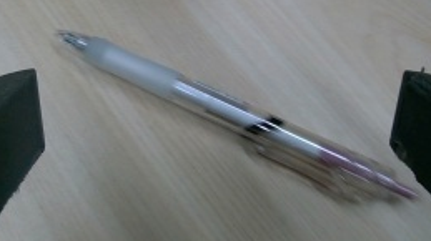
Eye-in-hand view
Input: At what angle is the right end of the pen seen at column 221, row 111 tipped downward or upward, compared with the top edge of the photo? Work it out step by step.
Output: Ends: right column 411, row 205; left column 58, row 31
Result: Down by 26 degrees.
